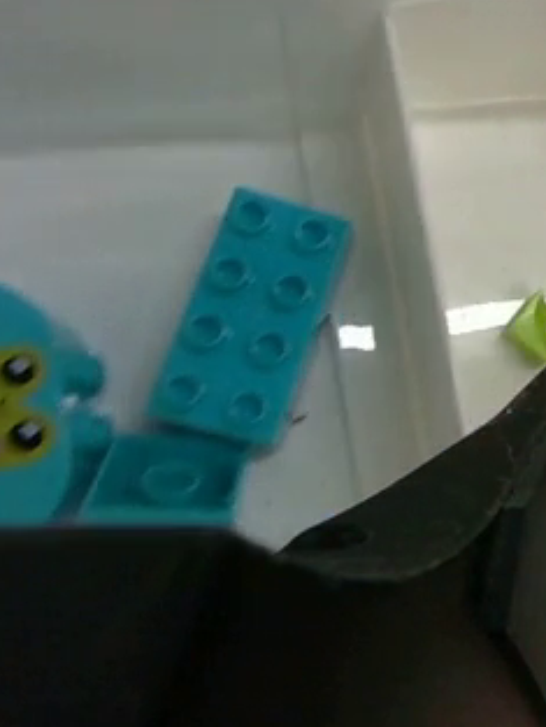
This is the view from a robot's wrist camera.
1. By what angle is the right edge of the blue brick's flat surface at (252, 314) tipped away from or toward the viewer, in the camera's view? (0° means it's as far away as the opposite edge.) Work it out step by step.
Normal (right, down, forward): x=-0.11, y=-0.14, z=-0.98
Result: 7 deg toward
